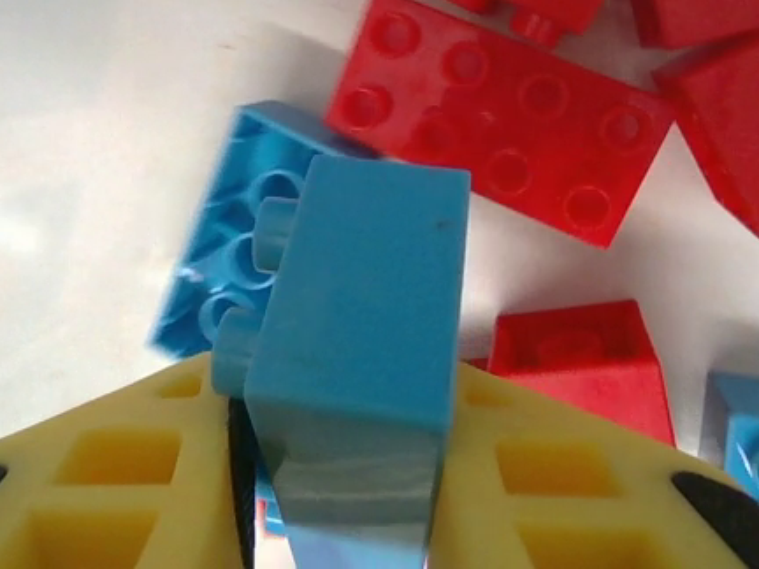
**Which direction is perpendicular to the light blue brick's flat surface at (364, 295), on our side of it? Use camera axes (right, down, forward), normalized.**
[0.00, -0.58, -0.82]

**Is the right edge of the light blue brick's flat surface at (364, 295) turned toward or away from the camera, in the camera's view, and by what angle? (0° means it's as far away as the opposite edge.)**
Toward the camera by 1 degree

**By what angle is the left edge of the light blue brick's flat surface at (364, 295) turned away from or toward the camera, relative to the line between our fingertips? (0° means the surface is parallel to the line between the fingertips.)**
Away from the camera by 3 degrees

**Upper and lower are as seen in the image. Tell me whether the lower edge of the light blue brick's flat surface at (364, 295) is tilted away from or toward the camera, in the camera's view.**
Toward the camera

